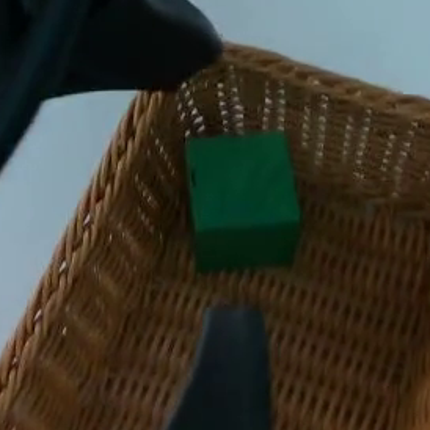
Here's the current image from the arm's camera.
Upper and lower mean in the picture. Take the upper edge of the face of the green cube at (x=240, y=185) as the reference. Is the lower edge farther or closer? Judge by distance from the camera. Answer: closer
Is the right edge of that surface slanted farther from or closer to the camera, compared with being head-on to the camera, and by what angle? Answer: 3° farther
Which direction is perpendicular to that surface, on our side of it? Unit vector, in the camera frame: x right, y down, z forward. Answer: (0.02, -0.44, -0.90)
